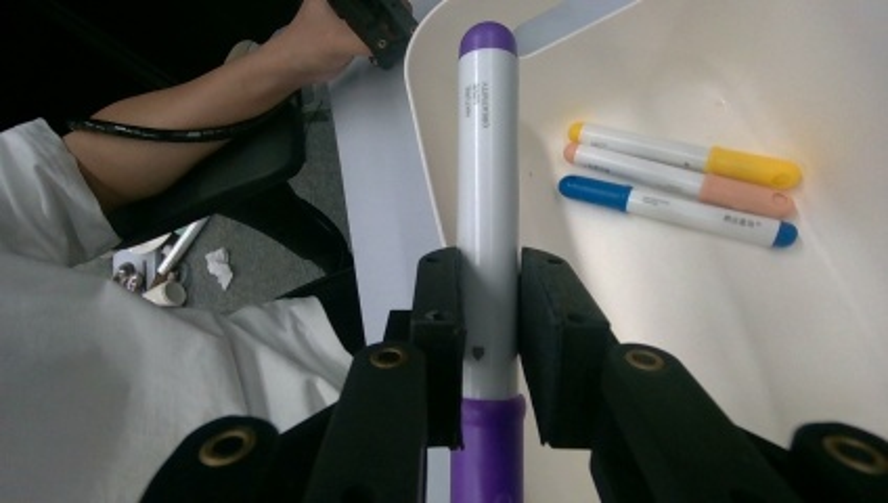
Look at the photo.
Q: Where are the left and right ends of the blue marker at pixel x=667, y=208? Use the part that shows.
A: x=560, y=183 and x=795, y=238
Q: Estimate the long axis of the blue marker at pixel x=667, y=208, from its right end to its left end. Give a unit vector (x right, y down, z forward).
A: x=-0.84, y=-0.29, z=0.45
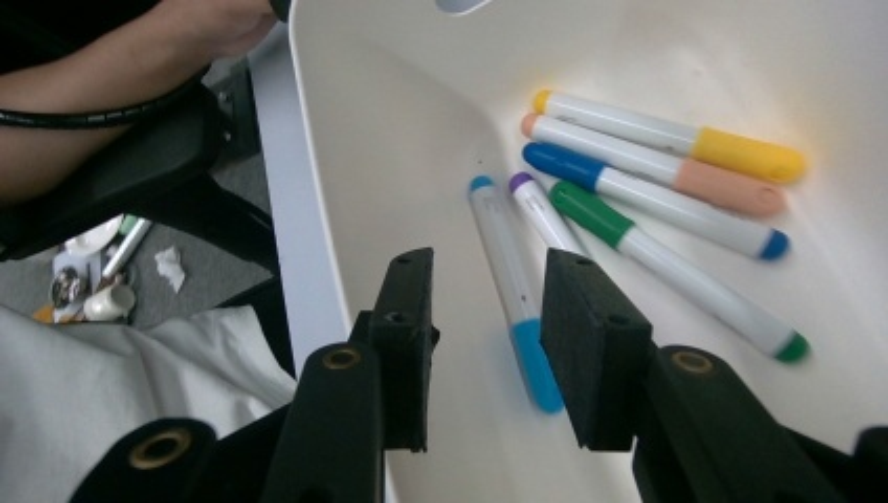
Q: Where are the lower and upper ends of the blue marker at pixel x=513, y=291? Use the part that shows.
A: x=549, y=413 and x=479, y=176
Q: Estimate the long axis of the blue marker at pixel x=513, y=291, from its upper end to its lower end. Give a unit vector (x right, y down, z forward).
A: x=0.21, y=0.89, z=-0.40
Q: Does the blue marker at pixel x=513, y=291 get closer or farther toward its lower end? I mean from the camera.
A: closer
